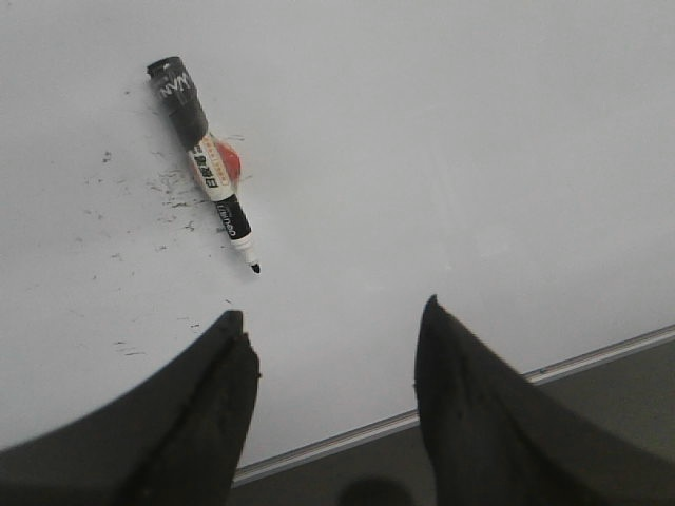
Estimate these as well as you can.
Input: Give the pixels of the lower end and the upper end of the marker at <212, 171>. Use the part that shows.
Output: <255, 273> and <163, 59>
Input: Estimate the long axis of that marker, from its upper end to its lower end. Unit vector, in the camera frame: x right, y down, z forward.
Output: x=0.27, y=0.82, z=0.51
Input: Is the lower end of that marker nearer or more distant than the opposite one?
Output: More distant
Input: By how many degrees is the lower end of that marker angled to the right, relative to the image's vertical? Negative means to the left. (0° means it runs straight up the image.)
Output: 23
